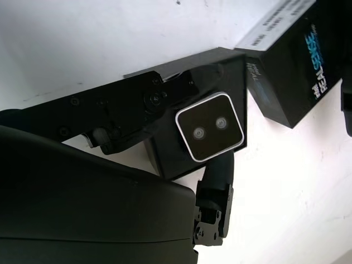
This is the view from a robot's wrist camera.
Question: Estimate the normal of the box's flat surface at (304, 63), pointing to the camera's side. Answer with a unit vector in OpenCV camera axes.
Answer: (0.38, 0.41, -0.83)

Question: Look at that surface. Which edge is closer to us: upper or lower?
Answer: upper

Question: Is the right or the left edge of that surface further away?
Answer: right

